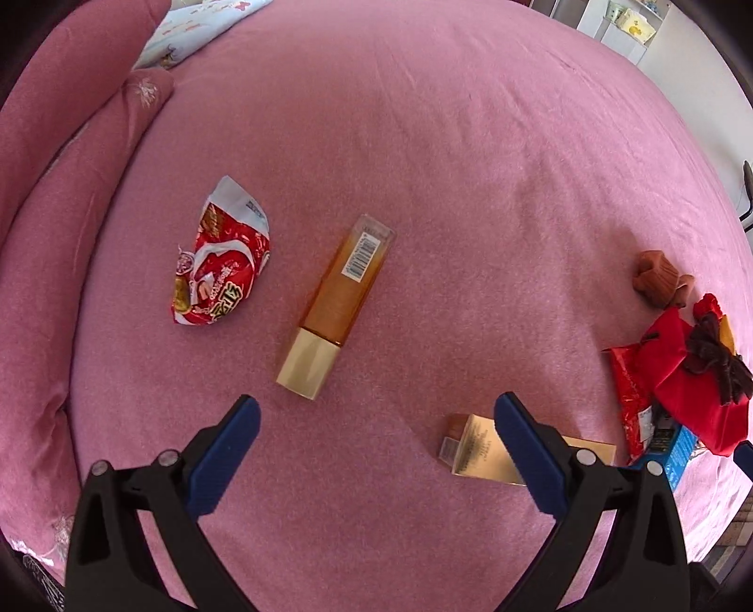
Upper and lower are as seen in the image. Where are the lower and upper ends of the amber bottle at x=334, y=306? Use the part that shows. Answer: x=294, y=393 and x=377, y=220
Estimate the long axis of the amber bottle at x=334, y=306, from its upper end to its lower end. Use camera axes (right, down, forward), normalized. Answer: (-0.40, 0.89, -0.23)
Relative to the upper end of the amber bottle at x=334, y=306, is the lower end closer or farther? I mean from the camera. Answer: Closer.
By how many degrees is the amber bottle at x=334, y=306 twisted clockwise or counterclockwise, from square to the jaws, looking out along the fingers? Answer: Clockwise by 26°.
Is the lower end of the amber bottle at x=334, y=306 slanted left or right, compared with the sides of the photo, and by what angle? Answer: Left by 26°.
